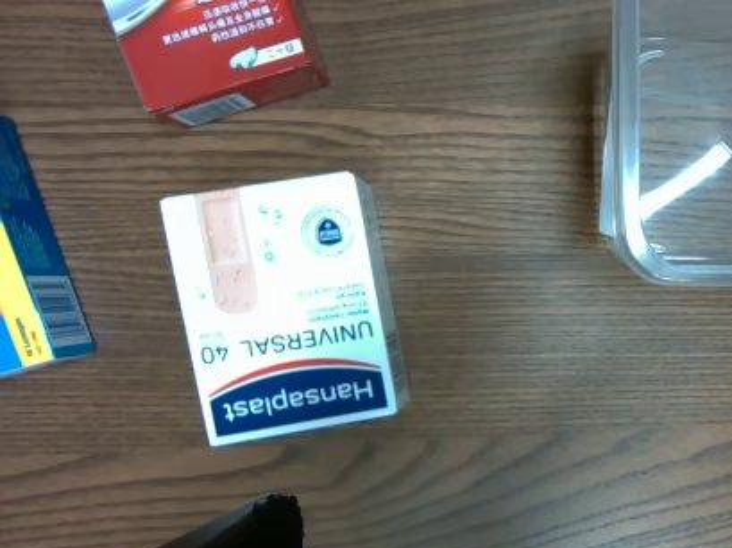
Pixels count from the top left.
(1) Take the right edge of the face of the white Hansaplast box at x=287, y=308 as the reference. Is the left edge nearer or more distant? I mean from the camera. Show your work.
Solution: Normal (right, down, forward): x=-0.23, y=-0.02, z=-0.97
Result: More distant.
